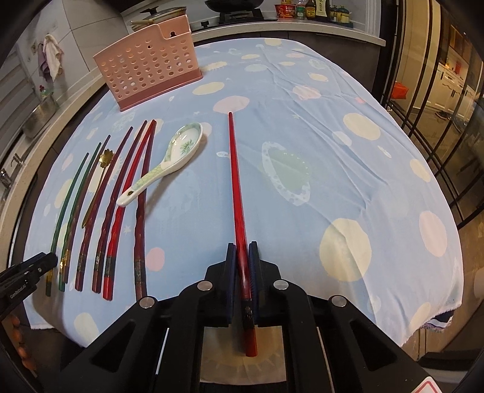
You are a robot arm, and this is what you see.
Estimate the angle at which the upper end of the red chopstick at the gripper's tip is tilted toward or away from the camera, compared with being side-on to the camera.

away from the camera by 38°

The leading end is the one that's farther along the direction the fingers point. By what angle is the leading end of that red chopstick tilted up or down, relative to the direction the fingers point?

up by 42°

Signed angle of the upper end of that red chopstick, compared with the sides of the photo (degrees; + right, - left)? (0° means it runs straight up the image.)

-5

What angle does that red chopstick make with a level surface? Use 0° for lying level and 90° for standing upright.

3°

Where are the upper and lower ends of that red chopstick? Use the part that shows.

[230, 112] and [251, 356]

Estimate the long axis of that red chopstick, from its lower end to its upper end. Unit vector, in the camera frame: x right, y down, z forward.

(-0.08, -0.81, 0.58)

